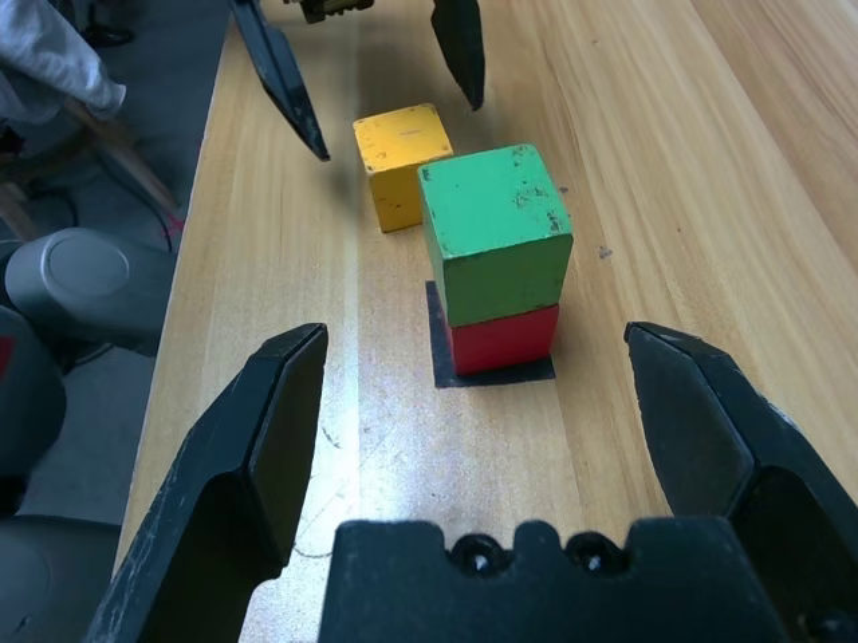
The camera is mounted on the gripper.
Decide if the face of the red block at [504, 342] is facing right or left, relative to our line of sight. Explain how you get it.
Normal (right, down, forward): [0.19, 0.81, -0.56]
Result: right
